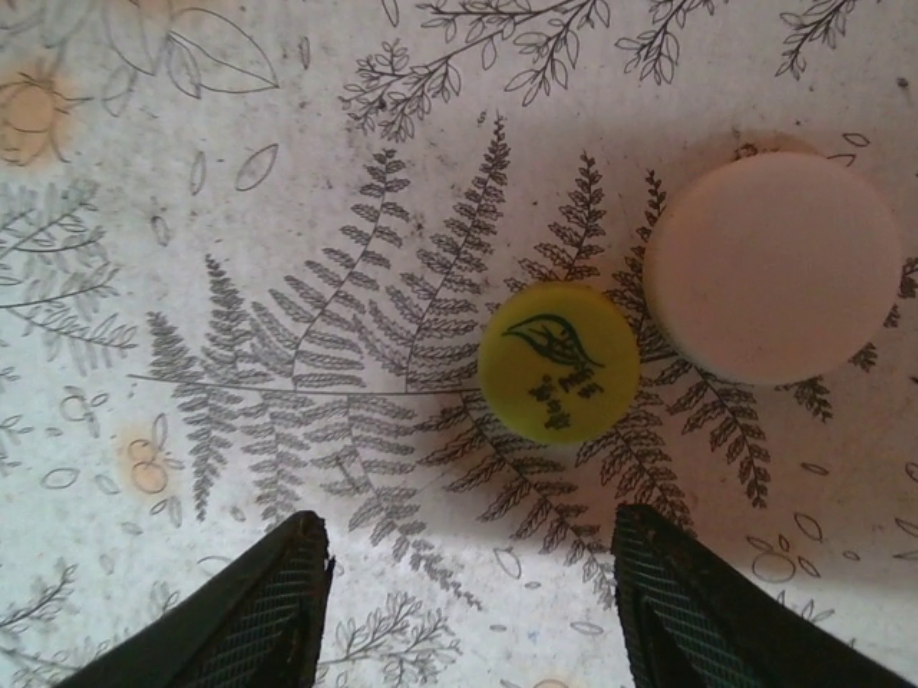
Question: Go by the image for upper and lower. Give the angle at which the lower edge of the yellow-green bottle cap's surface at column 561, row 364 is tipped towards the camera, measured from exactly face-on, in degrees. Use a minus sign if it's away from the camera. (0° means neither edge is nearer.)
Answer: -11

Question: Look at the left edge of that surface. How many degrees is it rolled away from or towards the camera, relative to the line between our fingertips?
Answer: Away by 9 degrees.

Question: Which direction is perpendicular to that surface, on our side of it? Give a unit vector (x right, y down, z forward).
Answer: x=-0.17, y=0.15, z=-0.97

